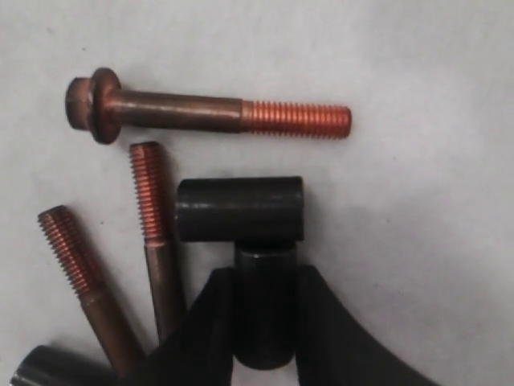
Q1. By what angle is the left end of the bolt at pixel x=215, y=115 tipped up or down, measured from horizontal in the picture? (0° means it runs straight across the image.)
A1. 4 degrees up

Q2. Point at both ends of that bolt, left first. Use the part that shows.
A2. x=65, y=105 and x=351, y=123

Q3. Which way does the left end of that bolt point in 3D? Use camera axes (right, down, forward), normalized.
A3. (-1.00, -0.06, 0.00)

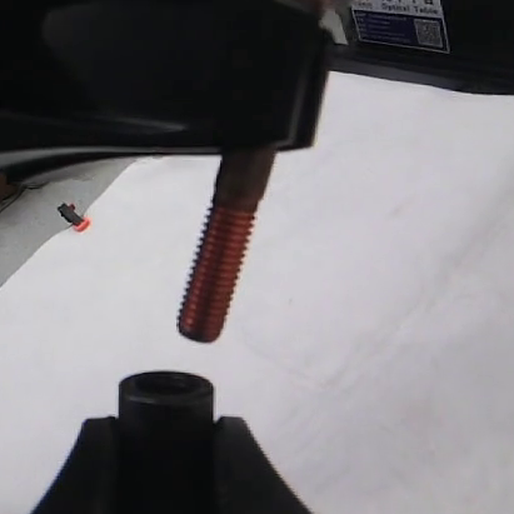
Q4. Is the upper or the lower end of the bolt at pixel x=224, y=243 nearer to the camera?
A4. the upper end

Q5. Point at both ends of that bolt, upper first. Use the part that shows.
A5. x=252, y=141 and x=197, y=341

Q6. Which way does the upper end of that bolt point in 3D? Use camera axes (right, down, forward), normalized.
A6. (0.27, -0.94, -0.21)

